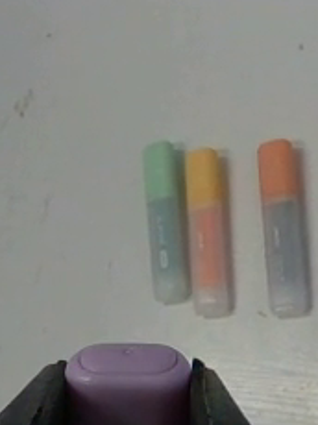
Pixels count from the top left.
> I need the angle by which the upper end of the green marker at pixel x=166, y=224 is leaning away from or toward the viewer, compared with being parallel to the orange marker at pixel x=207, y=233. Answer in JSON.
{"direction": "away", "degrees": 2}
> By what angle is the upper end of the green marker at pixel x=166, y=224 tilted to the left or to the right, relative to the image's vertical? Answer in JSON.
{"direction": "left", "degrees": 3}
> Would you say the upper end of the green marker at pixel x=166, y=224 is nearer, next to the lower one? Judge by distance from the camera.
no
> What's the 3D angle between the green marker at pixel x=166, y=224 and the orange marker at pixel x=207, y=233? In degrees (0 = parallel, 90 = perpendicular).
2 degrees
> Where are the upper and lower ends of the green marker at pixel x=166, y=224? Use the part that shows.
x=162, y=142 and x=170, y=303
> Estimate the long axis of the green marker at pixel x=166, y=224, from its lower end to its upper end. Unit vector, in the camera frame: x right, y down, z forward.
[-0.05, -0.93, 0.36]
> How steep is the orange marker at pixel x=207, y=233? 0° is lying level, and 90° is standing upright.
5 degrees
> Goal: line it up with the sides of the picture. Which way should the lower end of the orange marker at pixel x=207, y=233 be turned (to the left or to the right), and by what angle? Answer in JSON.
{"turn": "left", "degrees": 4}
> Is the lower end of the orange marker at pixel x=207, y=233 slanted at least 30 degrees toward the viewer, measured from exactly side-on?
no
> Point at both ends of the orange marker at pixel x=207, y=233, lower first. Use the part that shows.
x=213, y=317 and x=201, y=148
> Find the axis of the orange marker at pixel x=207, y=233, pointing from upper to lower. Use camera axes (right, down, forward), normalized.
[0.05, 0.94, -0.33]
